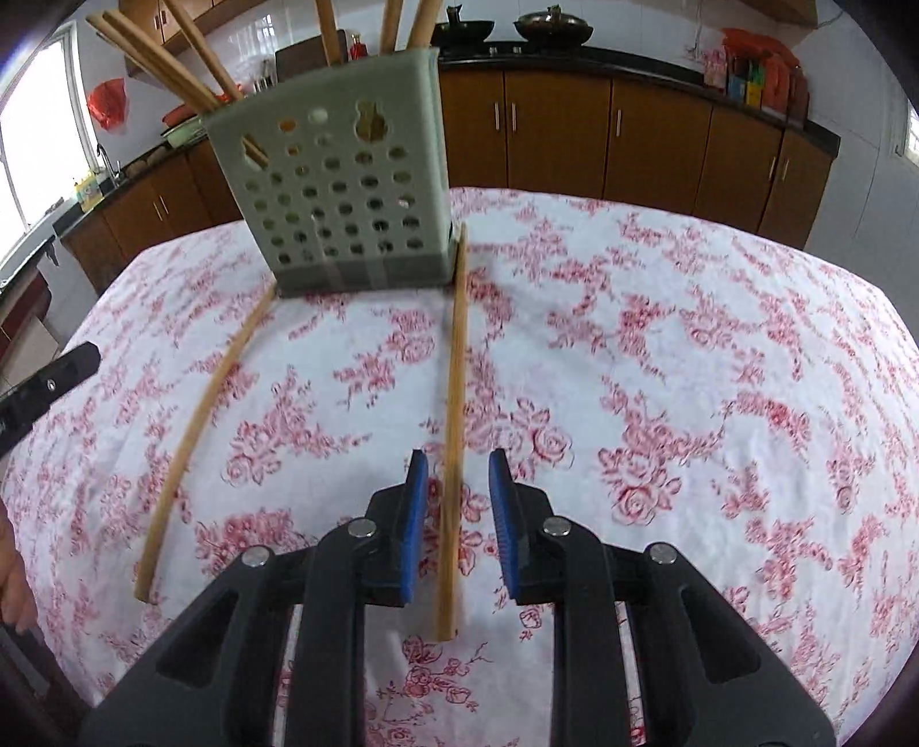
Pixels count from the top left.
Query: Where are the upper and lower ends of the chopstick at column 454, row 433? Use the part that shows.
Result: column 464, row 223 and column 445, row 641
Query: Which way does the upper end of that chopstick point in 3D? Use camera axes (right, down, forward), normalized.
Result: [0.03, -0.80, 0.61]
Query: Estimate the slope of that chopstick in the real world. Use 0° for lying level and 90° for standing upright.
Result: 1 degree
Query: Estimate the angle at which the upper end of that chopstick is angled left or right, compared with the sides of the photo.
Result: 3 degrees right
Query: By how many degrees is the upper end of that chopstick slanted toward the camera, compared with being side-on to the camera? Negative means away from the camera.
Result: -41
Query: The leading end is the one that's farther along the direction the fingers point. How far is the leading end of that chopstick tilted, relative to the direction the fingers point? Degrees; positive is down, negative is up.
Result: -38
